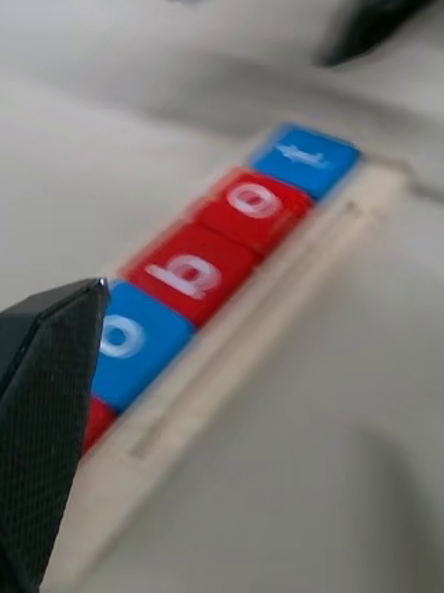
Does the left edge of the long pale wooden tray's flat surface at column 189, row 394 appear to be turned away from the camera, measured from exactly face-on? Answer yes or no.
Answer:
yes
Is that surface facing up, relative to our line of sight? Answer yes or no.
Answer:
yes
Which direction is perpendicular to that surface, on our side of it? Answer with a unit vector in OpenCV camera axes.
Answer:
x=-0.10, y=-0.67, z=-0.74
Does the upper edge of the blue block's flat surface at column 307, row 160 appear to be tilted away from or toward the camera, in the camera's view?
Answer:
away
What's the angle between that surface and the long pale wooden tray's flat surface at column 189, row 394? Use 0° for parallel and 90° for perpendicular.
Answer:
6°
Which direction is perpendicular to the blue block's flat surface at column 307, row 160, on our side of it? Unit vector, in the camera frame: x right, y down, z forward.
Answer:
x=-0.10, y=-0.59, z=-0.80
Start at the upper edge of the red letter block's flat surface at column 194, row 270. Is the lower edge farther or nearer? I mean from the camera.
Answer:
nearer
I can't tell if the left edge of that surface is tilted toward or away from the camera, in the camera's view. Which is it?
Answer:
away
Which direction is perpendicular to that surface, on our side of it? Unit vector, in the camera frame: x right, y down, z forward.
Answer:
x=-0.07, y=-0.65, z=-0.76
